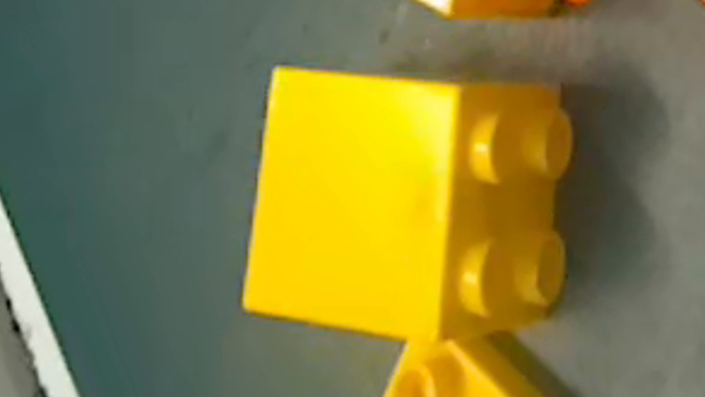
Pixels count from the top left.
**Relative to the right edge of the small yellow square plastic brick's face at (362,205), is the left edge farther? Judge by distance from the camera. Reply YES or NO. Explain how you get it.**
Normal (right, down, forward): [-0.59, 0.07, -0.80]
Result: YES

